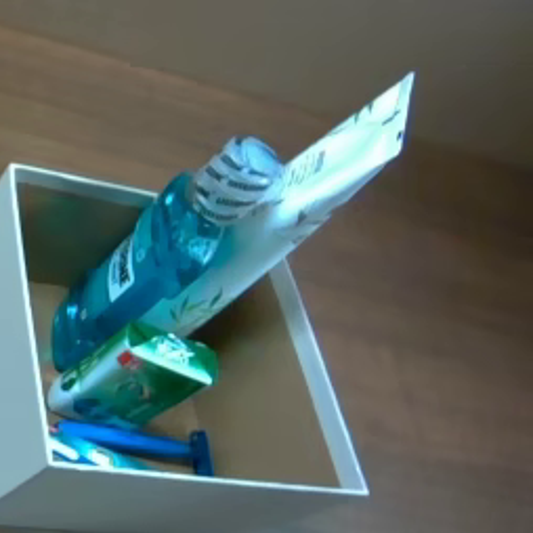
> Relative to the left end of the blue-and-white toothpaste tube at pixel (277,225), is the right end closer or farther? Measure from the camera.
Closer
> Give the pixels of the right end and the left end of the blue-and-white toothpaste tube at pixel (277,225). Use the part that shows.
(422,81) and (162,340)
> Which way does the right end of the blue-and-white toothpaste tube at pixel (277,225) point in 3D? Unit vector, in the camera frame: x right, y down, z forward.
x=0.66, y=-0.72, z=-0.20
